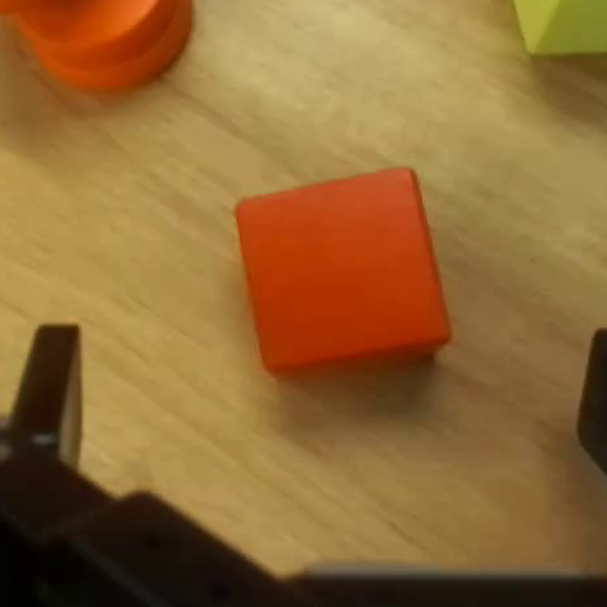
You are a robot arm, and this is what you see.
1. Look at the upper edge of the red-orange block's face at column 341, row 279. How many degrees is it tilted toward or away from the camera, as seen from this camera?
away by 7 deg
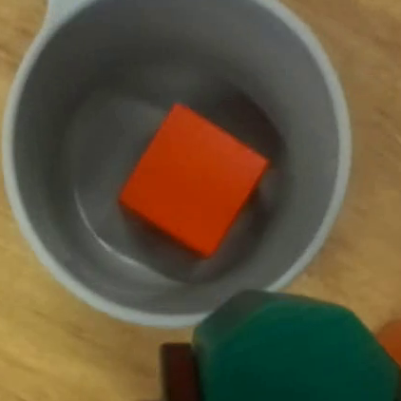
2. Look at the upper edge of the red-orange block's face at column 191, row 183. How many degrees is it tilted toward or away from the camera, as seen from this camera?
away by 5 deg
